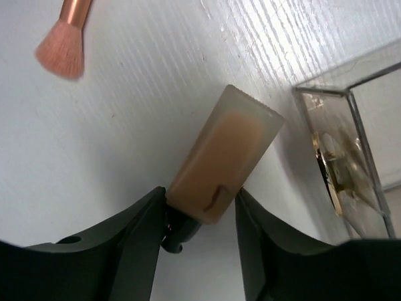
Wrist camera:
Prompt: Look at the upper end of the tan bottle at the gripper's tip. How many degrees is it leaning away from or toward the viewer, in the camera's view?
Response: 12 deg toward

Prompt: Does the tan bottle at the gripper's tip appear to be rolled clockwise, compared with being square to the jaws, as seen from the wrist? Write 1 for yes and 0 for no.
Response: 1

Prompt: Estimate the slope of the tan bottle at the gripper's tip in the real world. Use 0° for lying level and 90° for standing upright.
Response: 4 deg

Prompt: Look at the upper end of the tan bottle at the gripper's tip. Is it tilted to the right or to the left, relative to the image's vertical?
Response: right

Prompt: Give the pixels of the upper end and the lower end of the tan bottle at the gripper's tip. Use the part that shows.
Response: (256,100) and (187,216)

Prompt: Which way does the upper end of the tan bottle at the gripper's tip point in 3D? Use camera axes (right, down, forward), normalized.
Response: [0.48, -0.85, -0.21]

